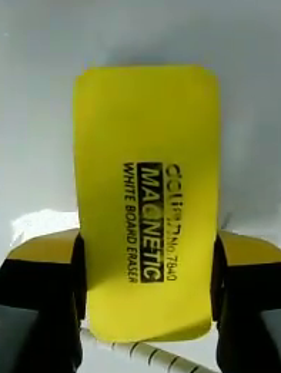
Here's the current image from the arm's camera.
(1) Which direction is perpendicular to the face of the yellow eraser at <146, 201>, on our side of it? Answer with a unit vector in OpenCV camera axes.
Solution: [0.00, 0.18, -0.98]
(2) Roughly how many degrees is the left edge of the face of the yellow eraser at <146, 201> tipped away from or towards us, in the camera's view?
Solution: Towards by 1°.
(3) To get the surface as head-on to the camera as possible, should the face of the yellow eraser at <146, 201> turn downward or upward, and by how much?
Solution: Turn it up by 13°.
